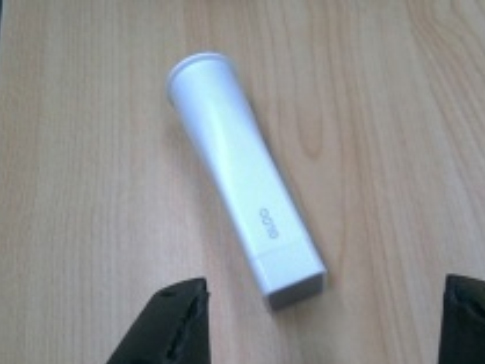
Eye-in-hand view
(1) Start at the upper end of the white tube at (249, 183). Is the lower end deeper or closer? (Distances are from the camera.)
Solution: closer
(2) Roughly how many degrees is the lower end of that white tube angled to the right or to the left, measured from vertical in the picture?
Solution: 25 degrees right
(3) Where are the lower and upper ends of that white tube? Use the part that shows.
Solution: (304, 298) and (189, 56)
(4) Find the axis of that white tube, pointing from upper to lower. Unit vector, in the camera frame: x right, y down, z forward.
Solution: x=0.36, y=0.76, z=-0.54
